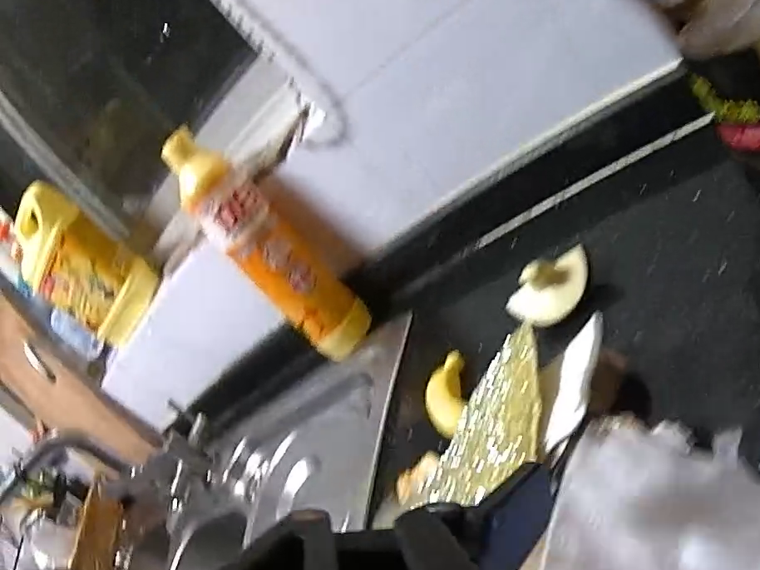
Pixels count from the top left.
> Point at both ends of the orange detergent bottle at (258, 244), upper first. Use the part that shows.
(167, 139) and (358, 344)
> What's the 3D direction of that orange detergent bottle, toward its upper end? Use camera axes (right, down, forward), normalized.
(-0.70, -0.68, -0.24)
